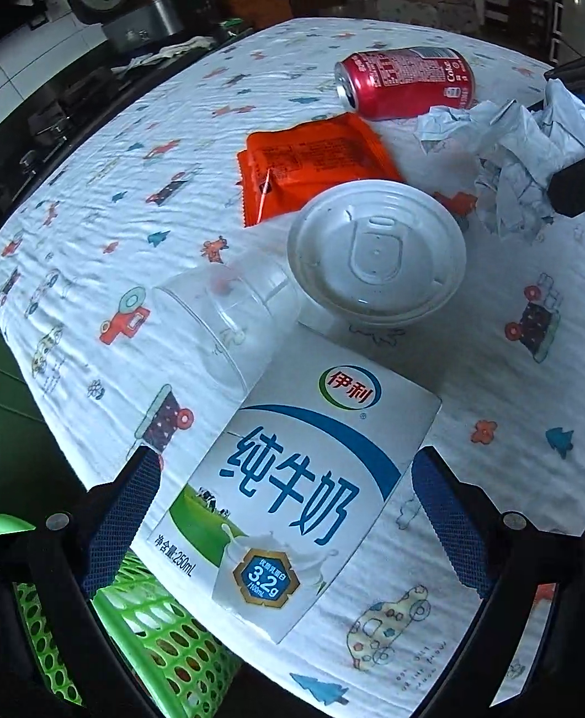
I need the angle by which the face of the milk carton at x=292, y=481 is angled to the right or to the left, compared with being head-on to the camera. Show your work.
Normal (right, down, forward): x=-0.16, y=-0.36, z=-0.92
Result: 9° to the left
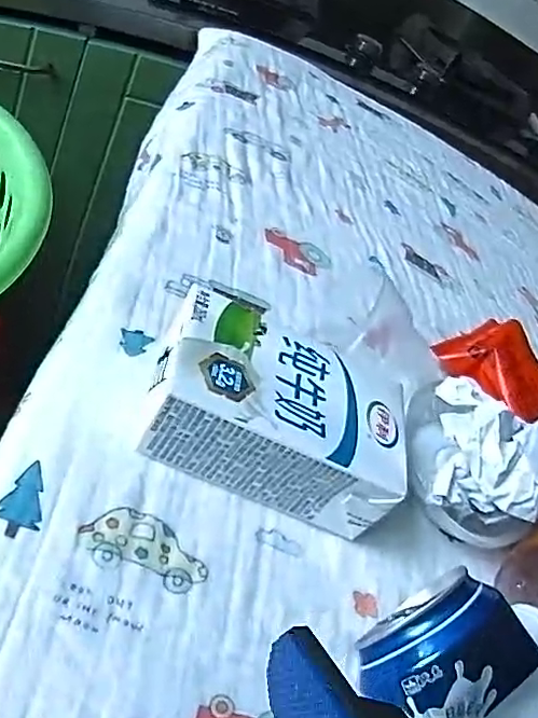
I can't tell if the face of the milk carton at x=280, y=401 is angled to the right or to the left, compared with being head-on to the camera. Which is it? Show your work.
Normal (right, down, forward): x=0.47, y=-0.61, z=-0.64
Result: To the right
